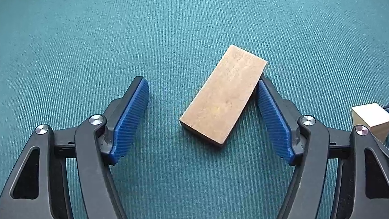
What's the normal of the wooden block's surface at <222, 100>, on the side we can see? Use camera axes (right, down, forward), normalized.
x=-0.07, y=-0.25, z=-0.97
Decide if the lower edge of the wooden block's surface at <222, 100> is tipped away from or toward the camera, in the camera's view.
toward the camera
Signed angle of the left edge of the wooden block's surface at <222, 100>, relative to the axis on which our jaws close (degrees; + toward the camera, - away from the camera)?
-3
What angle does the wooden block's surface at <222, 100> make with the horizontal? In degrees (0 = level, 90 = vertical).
2 degrees
